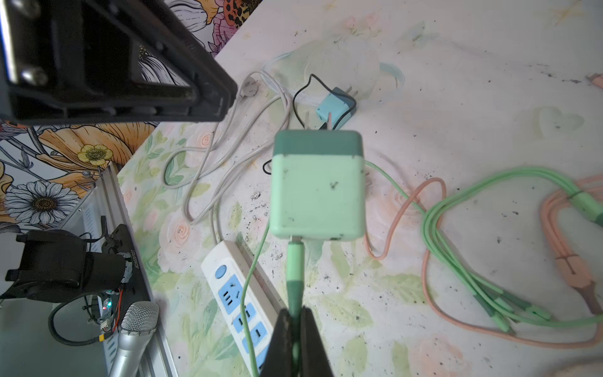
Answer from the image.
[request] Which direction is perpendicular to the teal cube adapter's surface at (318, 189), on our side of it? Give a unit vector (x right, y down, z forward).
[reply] x=0.01, y=-0.27, z=-0.96
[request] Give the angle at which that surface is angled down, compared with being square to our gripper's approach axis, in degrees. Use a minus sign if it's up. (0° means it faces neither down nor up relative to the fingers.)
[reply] -40
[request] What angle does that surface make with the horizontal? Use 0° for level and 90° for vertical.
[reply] 23 degrees
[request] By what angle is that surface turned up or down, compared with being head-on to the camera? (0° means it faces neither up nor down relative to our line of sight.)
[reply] up by 15 degrees
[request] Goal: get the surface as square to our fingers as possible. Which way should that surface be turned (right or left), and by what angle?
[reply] turn it right by 2 degrees
